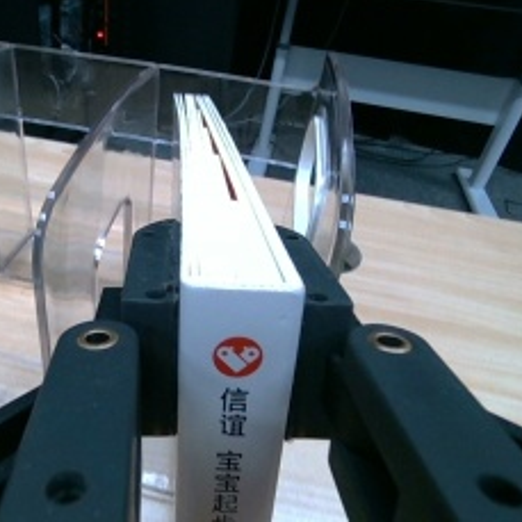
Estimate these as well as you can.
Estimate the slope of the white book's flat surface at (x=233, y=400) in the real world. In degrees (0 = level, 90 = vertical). 73°
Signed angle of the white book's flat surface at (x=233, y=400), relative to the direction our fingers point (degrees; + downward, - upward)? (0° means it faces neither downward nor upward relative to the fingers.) 4
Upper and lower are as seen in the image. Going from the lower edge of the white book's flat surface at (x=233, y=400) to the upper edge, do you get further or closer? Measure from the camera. closer
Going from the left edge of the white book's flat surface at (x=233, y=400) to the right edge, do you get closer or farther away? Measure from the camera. farther away
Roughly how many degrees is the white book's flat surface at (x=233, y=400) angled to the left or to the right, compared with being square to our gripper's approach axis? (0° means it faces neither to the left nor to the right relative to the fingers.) 2° to the right
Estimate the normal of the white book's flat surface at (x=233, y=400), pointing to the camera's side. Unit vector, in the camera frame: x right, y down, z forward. (0.19, 0.39, -0.90)
